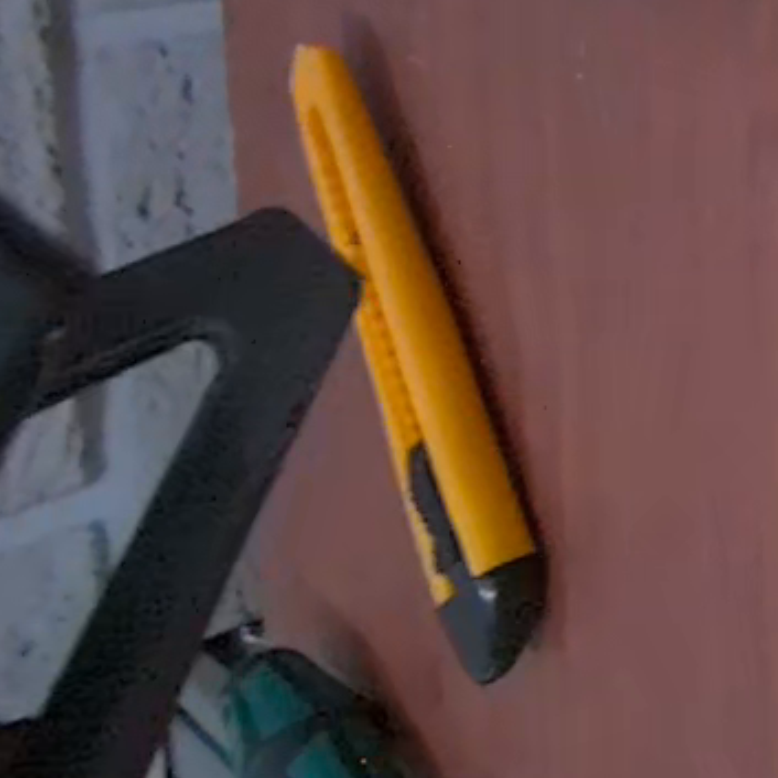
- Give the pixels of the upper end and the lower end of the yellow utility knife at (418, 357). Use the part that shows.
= (316, 43) and (519, 669)
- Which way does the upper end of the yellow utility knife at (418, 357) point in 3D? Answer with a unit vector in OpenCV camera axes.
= (-0.31, -0.91, 0.27)
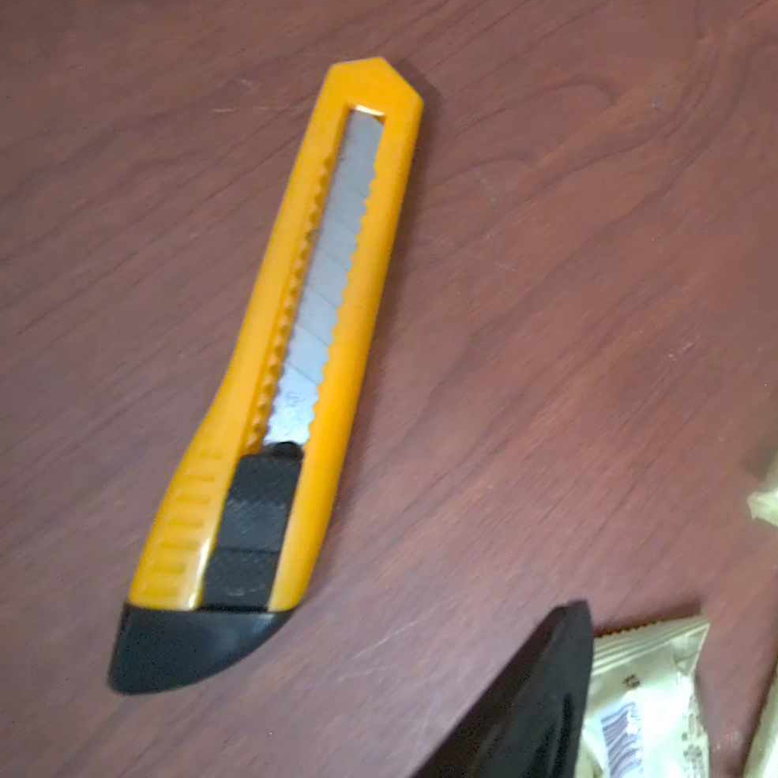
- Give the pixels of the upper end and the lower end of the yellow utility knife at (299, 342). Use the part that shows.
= (390, 63) and (188, 689)
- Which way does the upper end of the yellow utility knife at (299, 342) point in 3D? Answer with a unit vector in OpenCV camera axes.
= (0.23, -0.97, -0.08)
